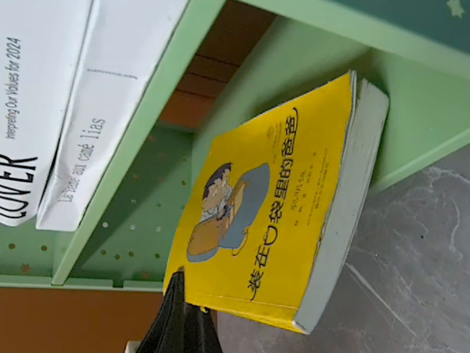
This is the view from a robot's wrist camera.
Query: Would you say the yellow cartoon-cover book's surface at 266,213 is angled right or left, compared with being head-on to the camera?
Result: left
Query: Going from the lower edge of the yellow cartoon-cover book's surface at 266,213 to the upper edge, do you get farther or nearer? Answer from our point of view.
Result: farther
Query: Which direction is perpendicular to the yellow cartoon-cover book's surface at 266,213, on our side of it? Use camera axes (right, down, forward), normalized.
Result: x=-0.83, y=-0.39, z=-0.39
